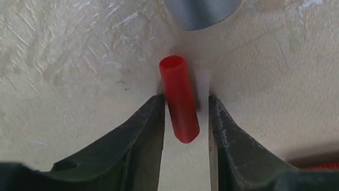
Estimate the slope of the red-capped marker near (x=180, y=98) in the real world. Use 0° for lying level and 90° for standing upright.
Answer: 0 deg
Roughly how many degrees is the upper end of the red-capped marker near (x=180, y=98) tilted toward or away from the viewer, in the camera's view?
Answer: toward by 41 deg
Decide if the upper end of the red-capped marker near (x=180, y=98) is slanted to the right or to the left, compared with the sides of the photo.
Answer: left
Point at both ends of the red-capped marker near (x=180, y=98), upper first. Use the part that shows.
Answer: (x=170, y=55) and (x=189, y=142)
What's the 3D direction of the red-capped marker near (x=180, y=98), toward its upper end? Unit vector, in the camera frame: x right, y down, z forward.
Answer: x=-0.19, y=-0.76, z=-0.63
